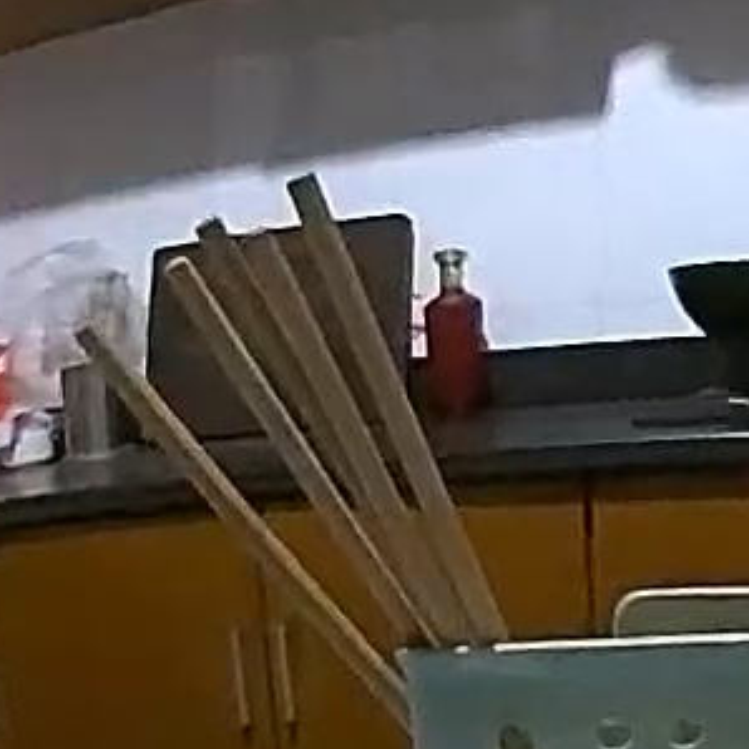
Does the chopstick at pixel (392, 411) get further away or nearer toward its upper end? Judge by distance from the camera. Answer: Nearer
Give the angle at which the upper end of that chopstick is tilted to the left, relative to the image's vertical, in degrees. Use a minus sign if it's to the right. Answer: 24
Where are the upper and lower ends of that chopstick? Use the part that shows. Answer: (294, 178) and (496, 644)
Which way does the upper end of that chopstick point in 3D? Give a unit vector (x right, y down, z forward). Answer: (-0.41, -0.89, -0.18)
